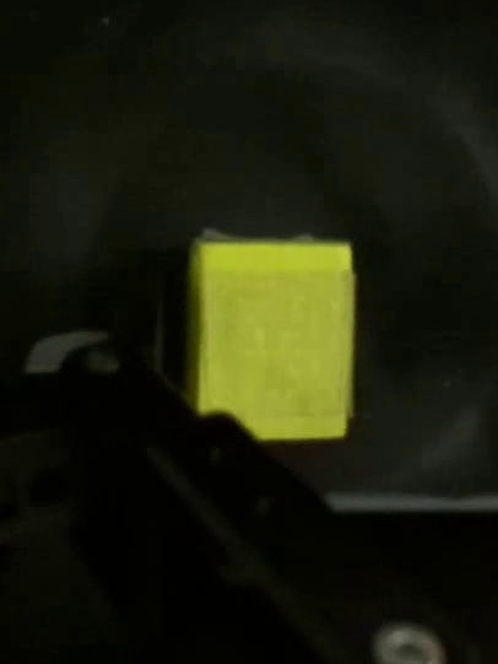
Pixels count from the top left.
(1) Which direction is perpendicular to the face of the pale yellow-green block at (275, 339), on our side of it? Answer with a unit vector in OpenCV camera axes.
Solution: x=0.23, y=0.14, z=-0.96
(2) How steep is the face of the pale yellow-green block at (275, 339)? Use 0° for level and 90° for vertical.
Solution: 1°
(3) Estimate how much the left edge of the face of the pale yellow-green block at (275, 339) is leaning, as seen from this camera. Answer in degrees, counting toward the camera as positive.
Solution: 15
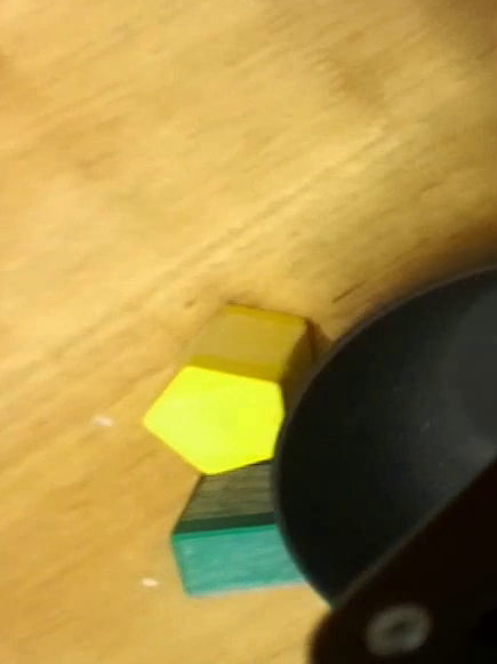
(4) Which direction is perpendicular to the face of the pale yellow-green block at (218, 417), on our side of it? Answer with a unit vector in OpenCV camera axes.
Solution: x=-0.22, y=0.50, z=-0.84
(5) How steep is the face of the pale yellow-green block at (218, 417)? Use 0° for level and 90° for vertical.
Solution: 1°
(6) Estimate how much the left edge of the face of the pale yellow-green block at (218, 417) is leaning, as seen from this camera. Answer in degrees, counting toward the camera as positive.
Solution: -16
